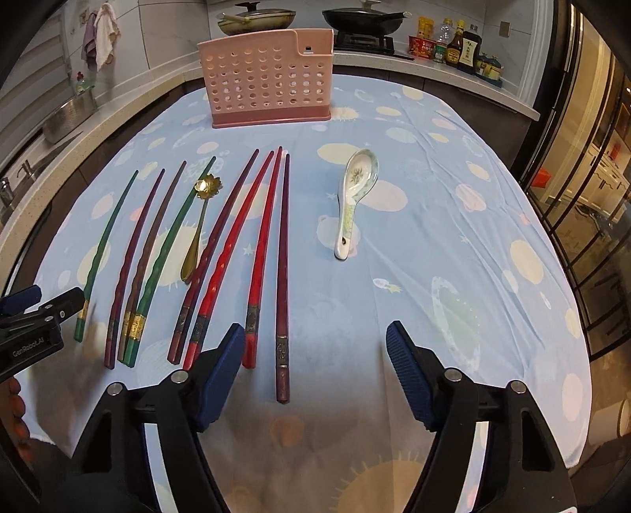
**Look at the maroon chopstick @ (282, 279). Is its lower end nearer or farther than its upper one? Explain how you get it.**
Ends: lower (282, 403); upper (288, 154)
Axis, upper to lower (right, down, forward): x=0.05, y=0.81, z=-0.59
Result: Nearer.

